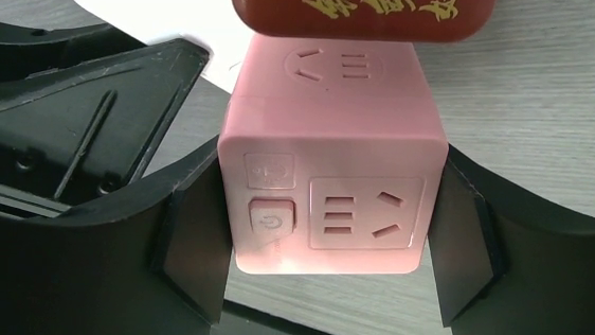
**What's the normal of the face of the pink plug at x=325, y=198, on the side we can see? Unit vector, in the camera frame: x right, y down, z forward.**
x=-0.04, y=0.62, z=-0.79

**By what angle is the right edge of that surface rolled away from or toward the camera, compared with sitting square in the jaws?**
3° away

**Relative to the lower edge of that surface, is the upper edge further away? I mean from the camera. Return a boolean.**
False

